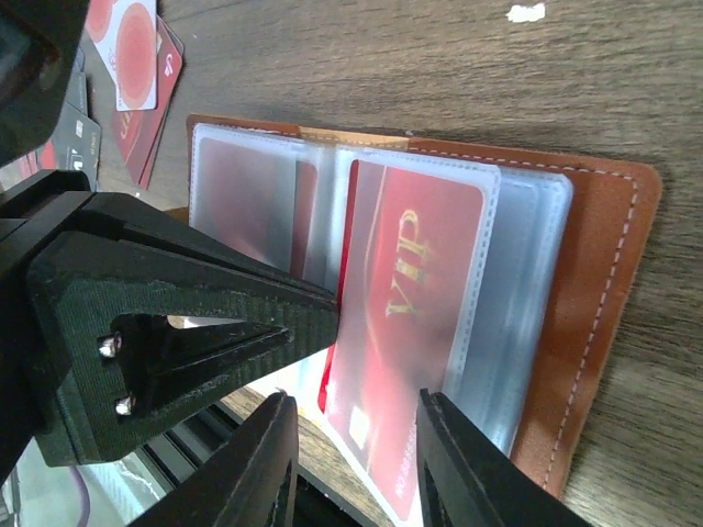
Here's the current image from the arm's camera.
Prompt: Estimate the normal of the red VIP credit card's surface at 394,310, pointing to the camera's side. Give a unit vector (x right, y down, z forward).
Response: x=-0.82, y=0.05, z=-0.56

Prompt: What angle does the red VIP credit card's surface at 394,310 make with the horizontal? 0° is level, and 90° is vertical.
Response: 14 deg

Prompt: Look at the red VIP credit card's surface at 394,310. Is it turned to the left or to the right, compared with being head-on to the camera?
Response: left

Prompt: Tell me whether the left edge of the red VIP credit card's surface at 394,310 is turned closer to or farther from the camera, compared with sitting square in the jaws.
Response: farther

